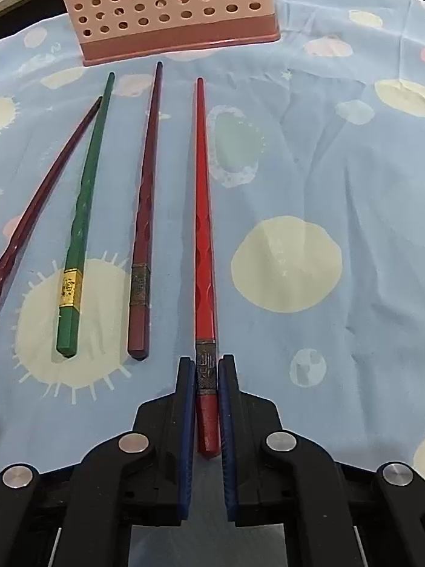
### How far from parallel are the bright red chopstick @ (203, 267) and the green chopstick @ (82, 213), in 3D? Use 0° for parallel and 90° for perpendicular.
5°

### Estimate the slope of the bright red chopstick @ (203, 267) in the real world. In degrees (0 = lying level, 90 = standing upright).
4°

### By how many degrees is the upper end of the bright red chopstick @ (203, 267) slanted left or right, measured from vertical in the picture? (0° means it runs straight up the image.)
1° left

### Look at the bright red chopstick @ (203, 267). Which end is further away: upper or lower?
The upper end

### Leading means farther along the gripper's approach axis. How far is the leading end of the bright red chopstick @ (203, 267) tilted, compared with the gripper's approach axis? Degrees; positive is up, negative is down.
39

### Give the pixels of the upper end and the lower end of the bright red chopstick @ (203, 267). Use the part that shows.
(199, 77) and (209, 457)

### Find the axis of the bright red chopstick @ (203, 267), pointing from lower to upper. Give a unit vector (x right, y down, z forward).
(-0.03, -0.82, 0.58)

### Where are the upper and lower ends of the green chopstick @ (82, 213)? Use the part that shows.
(112, 72) and (65, 357)

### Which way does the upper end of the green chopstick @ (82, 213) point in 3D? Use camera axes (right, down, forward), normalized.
(-0.11, -0.83, 0.54)

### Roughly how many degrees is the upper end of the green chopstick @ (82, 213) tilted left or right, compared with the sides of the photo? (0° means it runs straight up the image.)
9° right

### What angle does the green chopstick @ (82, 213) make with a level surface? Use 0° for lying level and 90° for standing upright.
1°

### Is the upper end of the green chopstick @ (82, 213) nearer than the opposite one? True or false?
False

